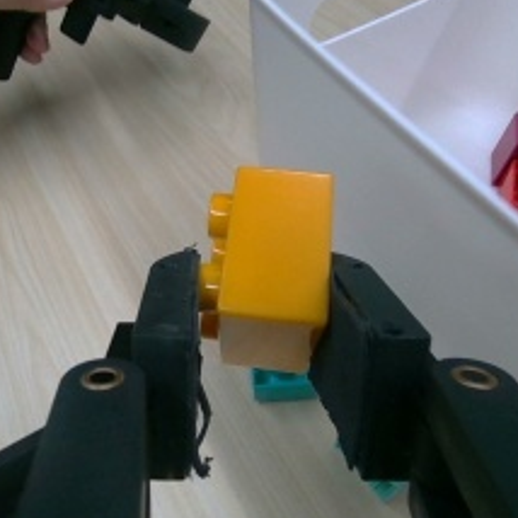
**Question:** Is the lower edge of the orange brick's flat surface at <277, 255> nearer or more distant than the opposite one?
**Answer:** nearer

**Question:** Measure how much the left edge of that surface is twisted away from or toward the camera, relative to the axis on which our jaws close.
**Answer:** away by 1°

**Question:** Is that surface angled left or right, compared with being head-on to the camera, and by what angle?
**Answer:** right by 7°

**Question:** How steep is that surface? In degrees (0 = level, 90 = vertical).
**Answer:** 9°

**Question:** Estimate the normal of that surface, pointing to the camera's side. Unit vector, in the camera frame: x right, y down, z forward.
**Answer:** x=0.08, y=-0.45, z=-0.89

